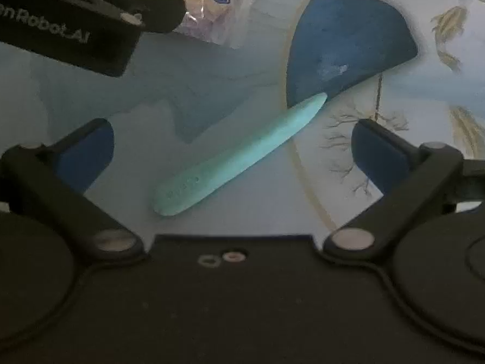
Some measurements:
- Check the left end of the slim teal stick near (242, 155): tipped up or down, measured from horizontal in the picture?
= down
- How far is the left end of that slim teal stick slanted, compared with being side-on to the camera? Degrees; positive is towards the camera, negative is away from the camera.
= 10
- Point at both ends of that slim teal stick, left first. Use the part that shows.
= (154, 209) and (328, 97)
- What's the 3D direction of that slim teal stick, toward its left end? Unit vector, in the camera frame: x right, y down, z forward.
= [-0.83, 0.55, -0.13]
